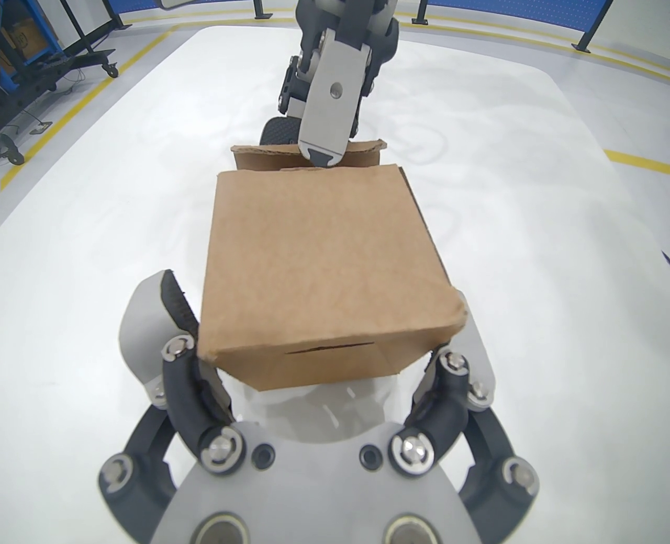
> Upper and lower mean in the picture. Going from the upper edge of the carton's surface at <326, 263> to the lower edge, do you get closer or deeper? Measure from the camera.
Closer
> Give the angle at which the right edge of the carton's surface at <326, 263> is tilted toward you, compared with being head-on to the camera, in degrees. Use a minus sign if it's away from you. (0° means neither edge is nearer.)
-4
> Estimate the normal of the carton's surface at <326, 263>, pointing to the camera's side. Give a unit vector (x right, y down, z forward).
x=0.09, y=-0.52, z=-0.85
